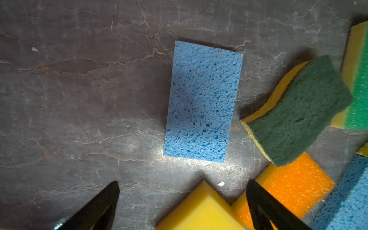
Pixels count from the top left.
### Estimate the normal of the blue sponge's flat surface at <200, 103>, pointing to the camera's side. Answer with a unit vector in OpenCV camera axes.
[0.06, 0.17, -0.98]

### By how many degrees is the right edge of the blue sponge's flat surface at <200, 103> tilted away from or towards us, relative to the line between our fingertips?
2 degrees away

